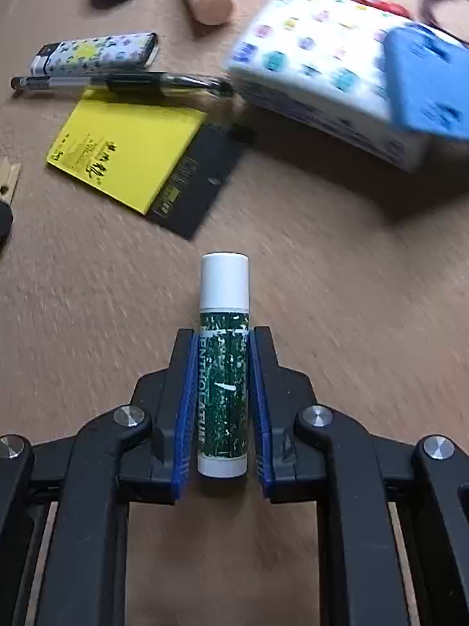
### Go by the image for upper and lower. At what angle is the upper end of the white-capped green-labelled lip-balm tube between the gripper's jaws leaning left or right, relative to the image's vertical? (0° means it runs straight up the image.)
1° right.

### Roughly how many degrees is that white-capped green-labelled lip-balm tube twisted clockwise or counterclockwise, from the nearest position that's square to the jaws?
1° clockwise.

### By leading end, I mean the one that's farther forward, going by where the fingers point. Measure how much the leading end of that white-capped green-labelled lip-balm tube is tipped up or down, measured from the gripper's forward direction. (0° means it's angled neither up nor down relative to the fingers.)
57° up.

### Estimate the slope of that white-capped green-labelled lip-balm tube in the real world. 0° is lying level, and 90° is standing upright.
2°.

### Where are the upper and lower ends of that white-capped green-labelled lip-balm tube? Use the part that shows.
(224, 252) and (221, 479)

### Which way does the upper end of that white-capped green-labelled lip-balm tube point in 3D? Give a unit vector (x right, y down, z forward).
[0.01, -0.99, 0.13]

